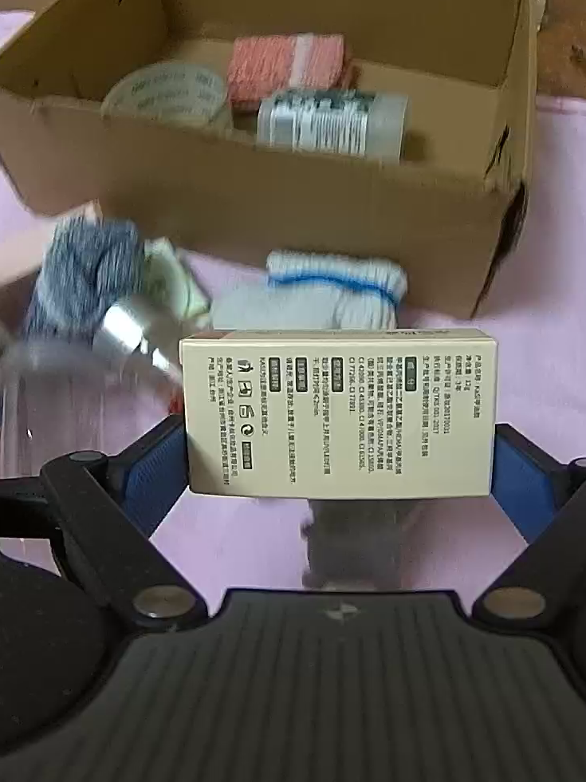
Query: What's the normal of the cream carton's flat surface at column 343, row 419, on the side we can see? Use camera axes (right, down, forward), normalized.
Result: [-0.10, 0.18, -0.98]
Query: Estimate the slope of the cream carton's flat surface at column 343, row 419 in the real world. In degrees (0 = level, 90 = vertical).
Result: 35 degrees
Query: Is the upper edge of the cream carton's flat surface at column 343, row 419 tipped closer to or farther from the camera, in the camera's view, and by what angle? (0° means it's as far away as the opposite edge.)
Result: closer to the camera by 13 degrees
